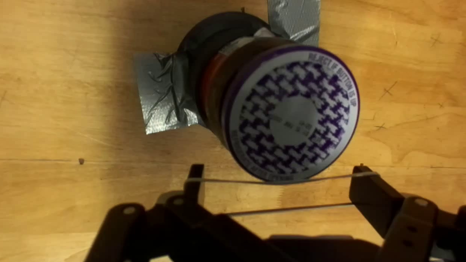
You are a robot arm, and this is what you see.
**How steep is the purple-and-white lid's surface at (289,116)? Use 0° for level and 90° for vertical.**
1 deg

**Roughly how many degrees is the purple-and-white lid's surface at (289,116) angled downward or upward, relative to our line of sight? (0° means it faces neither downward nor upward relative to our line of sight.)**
downward by 19 deg

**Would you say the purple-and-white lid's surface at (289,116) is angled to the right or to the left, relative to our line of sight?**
to the right

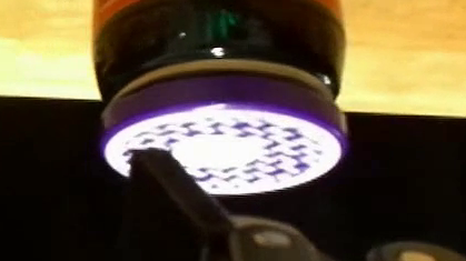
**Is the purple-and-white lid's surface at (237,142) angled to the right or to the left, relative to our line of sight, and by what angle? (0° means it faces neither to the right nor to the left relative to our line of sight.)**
to the right by 6 deg

